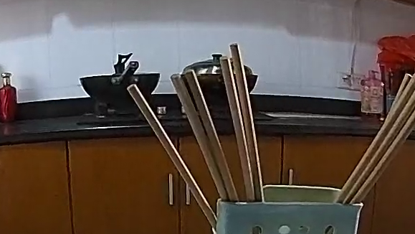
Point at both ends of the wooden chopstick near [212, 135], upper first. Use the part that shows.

[188, 70] and [235, 201]

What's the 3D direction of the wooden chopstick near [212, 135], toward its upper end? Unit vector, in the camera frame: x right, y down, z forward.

[-0.30, -0.86, -0.41]

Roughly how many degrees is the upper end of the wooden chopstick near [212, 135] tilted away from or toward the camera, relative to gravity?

23° toward.

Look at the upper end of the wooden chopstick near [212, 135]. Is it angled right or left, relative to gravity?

Left.

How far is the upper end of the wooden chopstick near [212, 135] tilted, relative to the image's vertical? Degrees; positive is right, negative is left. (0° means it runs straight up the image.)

-20

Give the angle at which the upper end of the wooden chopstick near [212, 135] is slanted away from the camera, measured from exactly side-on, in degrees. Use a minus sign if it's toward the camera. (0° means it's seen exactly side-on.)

-27

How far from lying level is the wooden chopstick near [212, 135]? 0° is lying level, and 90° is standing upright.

61°.

